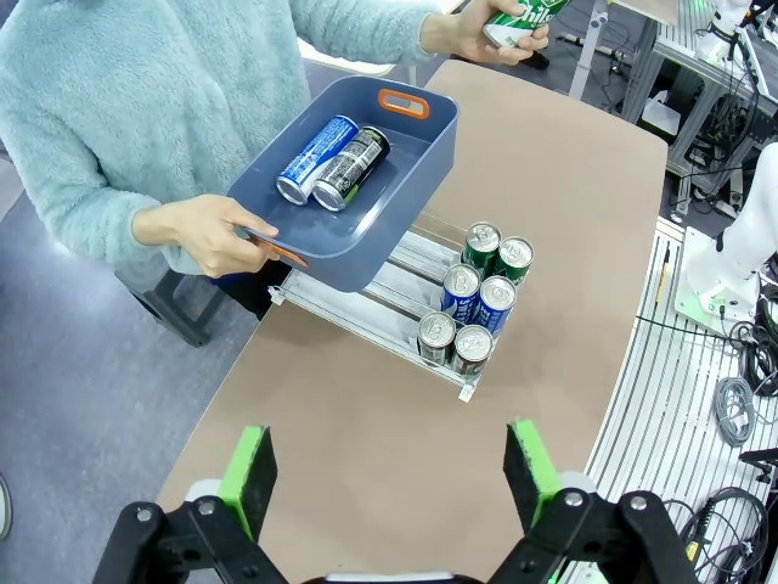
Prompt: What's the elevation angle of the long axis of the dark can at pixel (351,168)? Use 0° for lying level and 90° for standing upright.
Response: 0°.

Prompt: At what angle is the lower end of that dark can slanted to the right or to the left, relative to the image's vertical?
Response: 40° left.

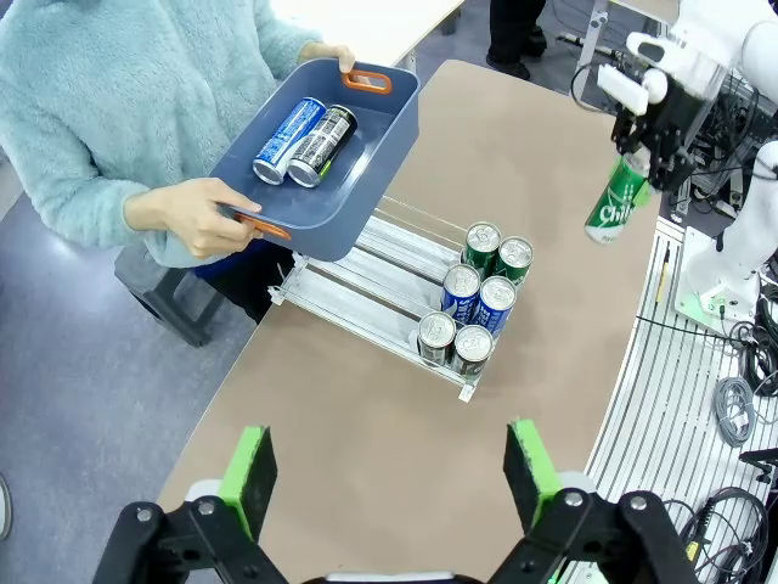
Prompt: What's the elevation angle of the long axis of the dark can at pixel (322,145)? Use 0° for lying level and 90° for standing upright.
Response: 1°.

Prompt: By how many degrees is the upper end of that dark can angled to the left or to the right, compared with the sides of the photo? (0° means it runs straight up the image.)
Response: 35° right.

